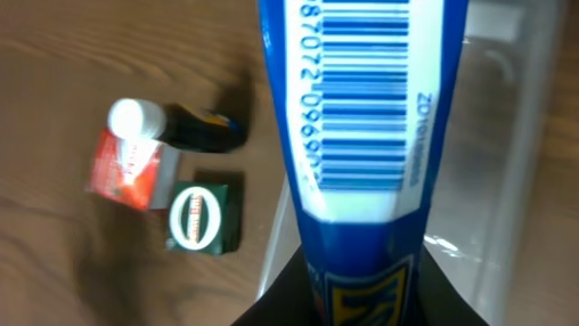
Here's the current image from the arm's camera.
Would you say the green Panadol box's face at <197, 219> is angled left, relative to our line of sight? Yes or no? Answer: yes
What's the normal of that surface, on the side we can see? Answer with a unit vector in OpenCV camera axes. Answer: [-0.51, -0.06, -0.86]
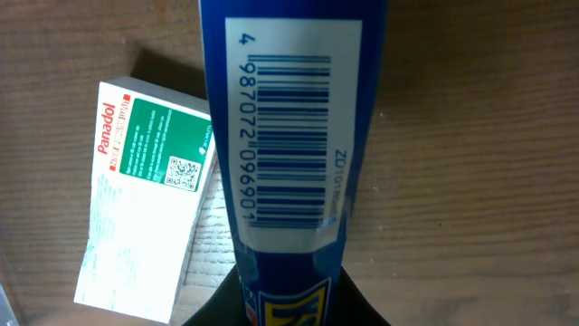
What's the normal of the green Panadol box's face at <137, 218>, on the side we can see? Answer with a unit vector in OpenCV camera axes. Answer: [0.02, 0.36, -0.93]
